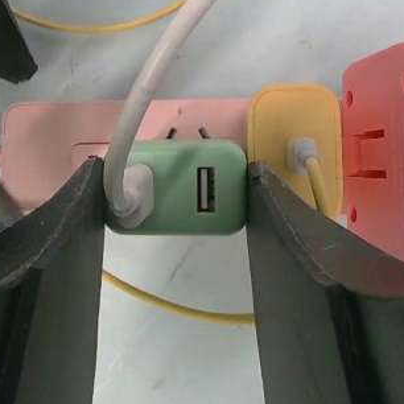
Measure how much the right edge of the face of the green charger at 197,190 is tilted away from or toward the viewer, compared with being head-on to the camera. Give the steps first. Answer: Normal (right, down, forward): [0.06, 0.04, -1.00]
Result: 3 degrees away from the viewer
